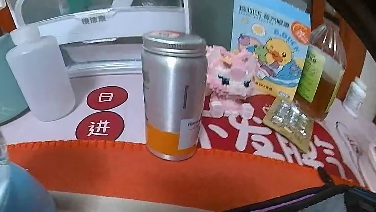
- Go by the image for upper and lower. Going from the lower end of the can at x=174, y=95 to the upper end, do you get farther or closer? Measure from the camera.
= closer
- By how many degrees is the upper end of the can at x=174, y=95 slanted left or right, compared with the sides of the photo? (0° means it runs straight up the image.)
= right by 3°
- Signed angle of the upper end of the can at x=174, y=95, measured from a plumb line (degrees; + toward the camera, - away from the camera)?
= -8
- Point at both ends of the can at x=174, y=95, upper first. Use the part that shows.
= x=175, y=31 and x=169, y=160
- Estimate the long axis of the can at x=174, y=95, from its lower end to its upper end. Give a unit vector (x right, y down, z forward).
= x=0.13, y=-0.90, z=-0.41
